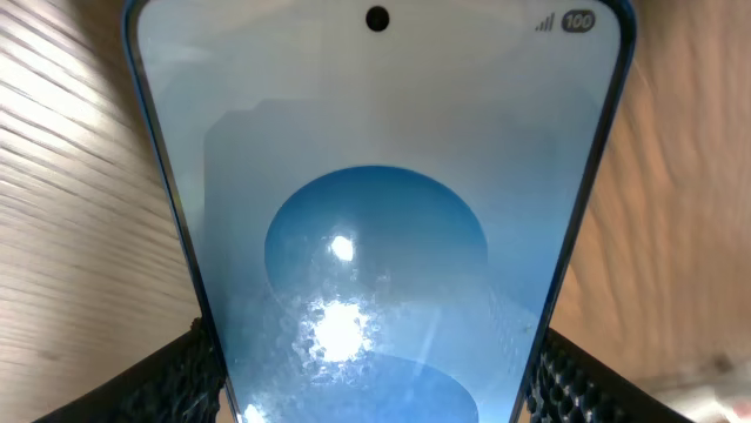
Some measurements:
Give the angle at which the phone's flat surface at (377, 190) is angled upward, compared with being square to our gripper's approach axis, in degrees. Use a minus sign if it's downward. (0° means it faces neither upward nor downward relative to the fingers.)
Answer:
-1
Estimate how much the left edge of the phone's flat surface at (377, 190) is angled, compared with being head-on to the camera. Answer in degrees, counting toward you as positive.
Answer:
0
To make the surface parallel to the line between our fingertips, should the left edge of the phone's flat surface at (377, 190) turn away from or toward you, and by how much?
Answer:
Turn it 1° away from me.
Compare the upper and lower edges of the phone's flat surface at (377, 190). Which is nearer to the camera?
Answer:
Upper.
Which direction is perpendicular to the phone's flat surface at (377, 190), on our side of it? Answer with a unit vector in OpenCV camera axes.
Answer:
x=0.00, y=0.46, z=-0.89
